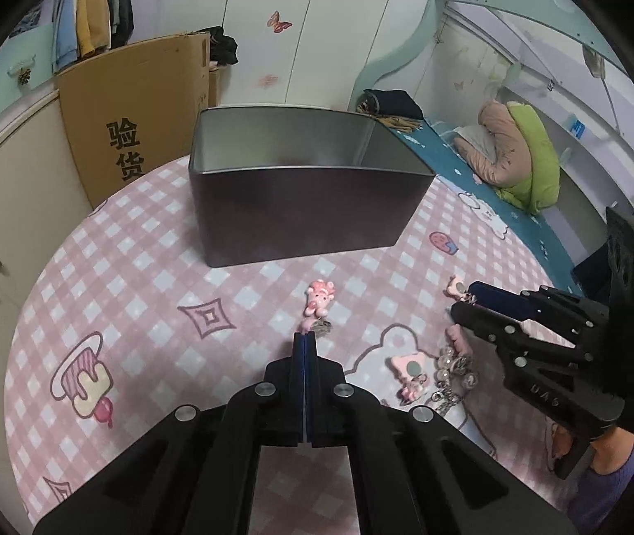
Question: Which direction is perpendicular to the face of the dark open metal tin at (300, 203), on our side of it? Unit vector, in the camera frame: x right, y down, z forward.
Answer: [0.29, 0.80, -0.52]

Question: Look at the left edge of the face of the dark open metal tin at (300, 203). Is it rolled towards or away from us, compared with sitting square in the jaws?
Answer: towards

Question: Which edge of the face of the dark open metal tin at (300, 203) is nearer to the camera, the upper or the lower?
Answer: the upper edge

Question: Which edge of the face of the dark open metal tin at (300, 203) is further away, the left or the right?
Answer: the right edge

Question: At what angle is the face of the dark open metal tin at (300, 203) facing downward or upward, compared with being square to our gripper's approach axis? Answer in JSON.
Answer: {"direction": "down", "degrees": 43}

